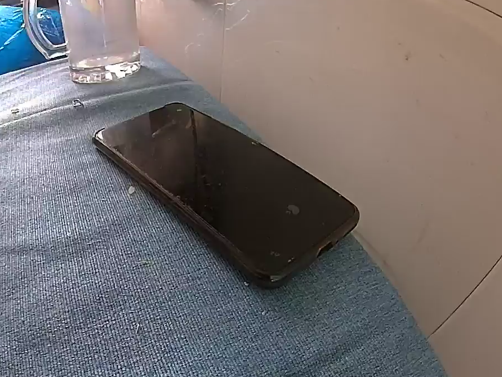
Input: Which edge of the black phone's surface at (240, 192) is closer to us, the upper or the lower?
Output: lower
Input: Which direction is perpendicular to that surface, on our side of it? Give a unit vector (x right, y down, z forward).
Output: x=0.10, y=-0.78, z=-0.61
